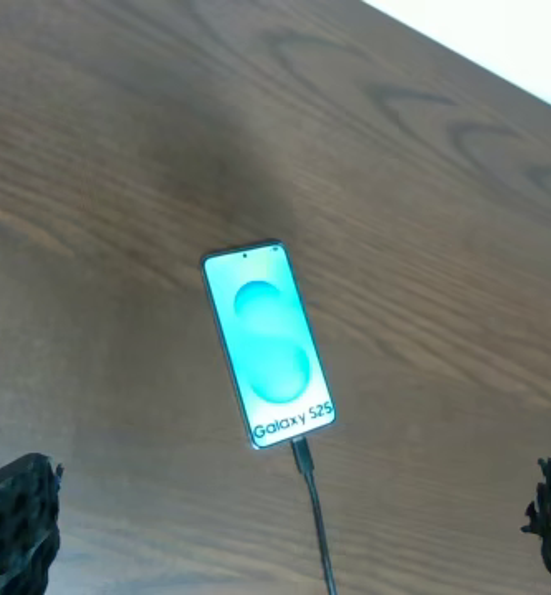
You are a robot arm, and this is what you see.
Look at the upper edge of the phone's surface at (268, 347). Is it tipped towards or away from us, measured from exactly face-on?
away from us
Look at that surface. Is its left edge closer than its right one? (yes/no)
yes
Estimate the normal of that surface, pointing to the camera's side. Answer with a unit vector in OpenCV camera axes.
(0.31, -0.23, -0.92)
